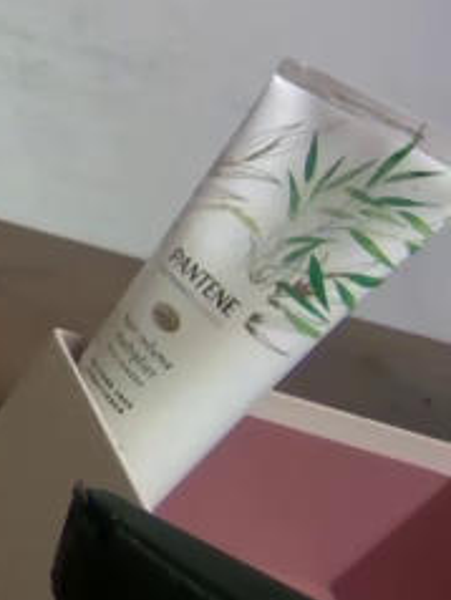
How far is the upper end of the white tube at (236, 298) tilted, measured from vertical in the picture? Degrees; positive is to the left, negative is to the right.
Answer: -38
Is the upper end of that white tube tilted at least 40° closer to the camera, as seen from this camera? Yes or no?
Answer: no
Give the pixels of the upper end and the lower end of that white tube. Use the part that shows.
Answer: (396, 96) and (99, 471)
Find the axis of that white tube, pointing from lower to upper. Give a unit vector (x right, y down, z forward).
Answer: (0.52, -0.80, -0.29)
